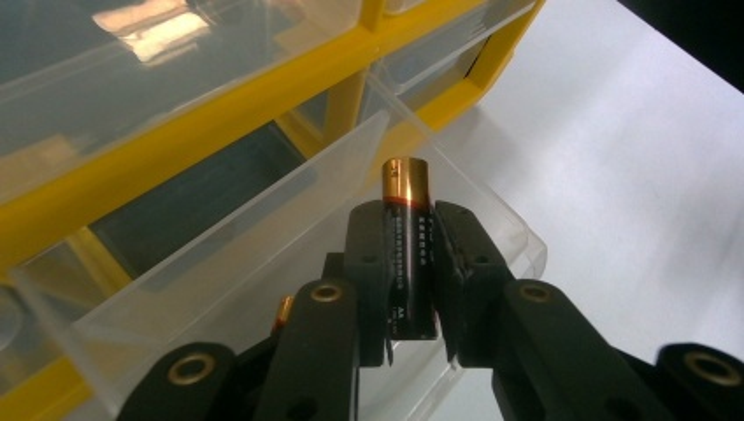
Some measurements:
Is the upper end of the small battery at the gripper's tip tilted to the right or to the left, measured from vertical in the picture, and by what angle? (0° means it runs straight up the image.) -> 3 degrees to the left.
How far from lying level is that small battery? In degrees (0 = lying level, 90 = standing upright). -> 13 degrees.
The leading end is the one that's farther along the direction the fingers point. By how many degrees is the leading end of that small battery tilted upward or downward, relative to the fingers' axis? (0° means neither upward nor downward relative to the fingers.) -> 63 degrees upward.
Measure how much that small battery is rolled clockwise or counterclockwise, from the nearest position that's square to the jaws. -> 2 degrees counterclockwise.
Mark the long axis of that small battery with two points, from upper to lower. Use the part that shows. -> (404,158) and (414,339)
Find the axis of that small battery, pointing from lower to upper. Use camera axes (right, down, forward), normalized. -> (-0.04, -0.99, 0.16)
